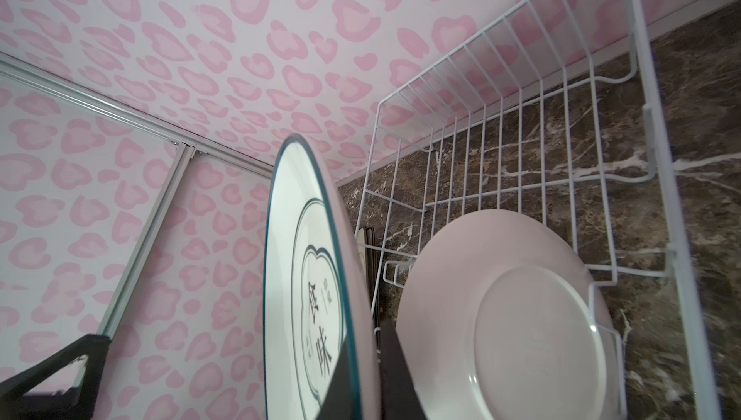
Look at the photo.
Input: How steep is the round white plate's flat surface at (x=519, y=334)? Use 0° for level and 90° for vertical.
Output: 68 deg.
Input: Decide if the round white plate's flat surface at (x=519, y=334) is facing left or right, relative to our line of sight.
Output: Right.
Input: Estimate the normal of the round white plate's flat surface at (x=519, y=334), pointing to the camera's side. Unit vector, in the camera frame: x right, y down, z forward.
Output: (0.25, -0.18, -0.95)
